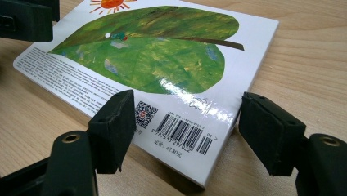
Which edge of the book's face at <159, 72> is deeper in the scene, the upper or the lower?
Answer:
the upper edge
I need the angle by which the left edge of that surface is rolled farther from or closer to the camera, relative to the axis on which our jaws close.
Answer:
farther from the camera by 9°
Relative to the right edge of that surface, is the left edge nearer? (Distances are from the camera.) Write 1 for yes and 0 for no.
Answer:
0
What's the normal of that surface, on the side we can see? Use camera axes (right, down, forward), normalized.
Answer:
x=-0.14, y=-0.48, z=-0.86
